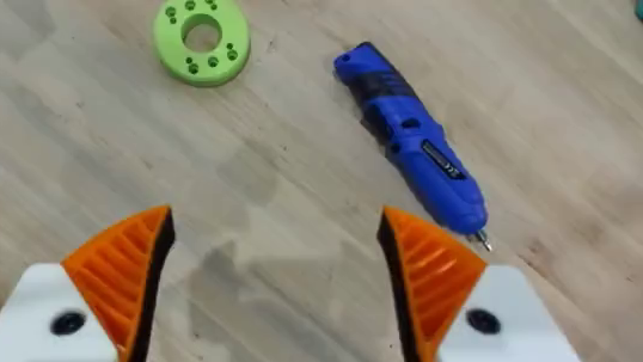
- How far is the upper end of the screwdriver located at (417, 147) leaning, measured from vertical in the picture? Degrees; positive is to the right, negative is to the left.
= -34
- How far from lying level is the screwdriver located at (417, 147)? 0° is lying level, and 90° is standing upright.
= 3°.
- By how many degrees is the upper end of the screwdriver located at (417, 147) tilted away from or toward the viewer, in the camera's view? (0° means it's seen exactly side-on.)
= 0°.
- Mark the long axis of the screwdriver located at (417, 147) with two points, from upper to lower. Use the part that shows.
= (350, 47) and (487, 251)
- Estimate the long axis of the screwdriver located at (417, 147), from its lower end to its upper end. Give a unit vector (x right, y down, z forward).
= (-0.54, -0.84, 0.06)
